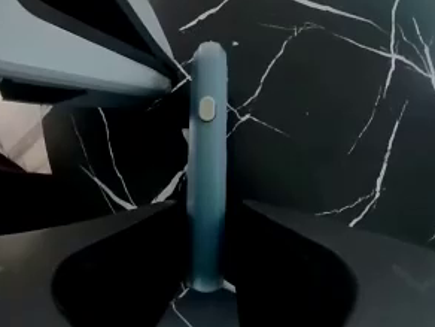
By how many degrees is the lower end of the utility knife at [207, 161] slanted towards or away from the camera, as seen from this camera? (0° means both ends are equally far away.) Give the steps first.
Ends: lower [205, 292]; upper [209, 42]
Axis, upper to lower (right, down, forward): (-0.01, 1.00, 0.05)
Result: 3° away
